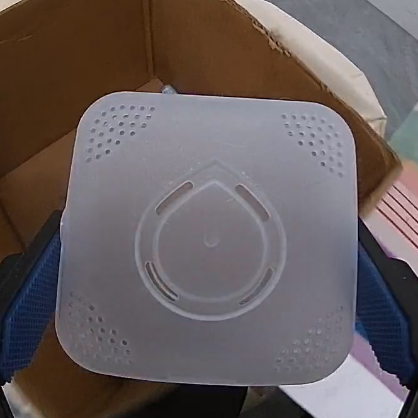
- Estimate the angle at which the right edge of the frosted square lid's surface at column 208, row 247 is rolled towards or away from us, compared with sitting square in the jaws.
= 0°
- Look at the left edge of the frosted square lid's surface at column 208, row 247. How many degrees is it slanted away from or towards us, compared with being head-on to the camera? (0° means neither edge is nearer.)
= 1° towards us
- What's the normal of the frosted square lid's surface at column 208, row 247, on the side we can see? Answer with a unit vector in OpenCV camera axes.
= [0.01, -0.06, -1.00]
